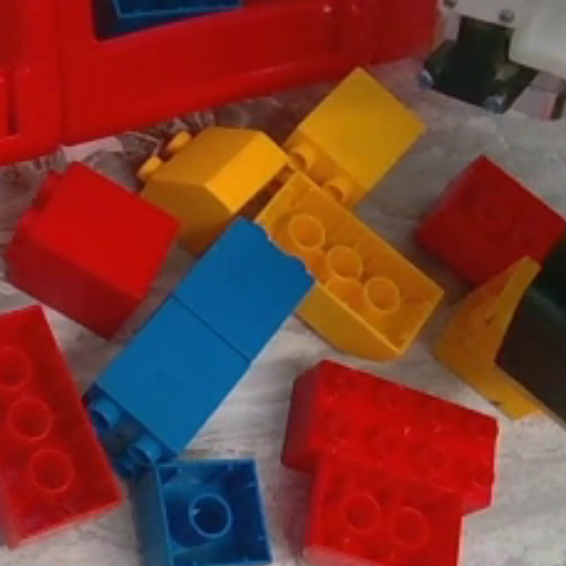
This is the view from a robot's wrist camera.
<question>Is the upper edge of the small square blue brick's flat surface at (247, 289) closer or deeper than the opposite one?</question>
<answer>Deeper</answer>
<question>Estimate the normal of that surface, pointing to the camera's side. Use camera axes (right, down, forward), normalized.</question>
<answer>[0.45, -0.42, -0.79]</answer>
